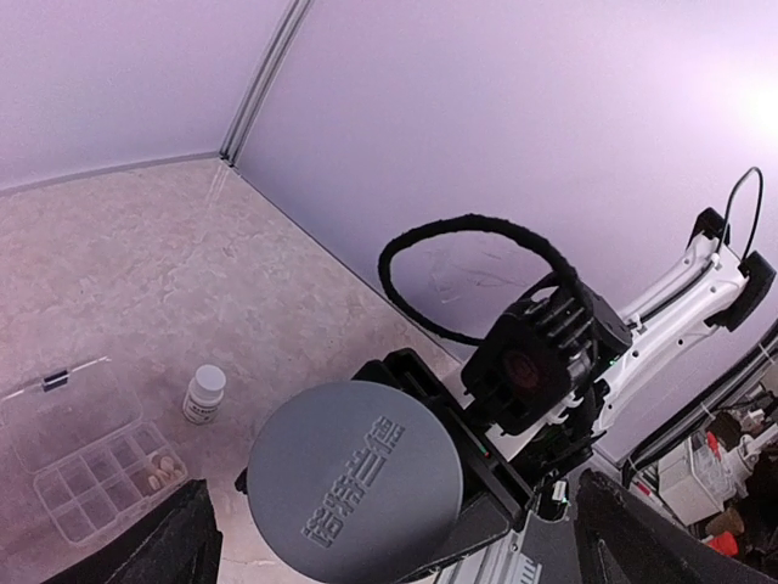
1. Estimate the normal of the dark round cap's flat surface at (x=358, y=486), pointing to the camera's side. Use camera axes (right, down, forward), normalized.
x=0.08, y=-0.53, z=-0.84
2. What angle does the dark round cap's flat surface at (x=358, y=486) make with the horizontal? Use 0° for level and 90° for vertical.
33 deg.
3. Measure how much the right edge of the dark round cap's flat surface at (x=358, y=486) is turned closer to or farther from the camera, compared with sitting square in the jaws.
6 deg farther.
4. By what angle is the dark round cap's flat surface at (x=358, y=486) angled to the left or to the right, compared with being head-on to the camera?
1 deg right.
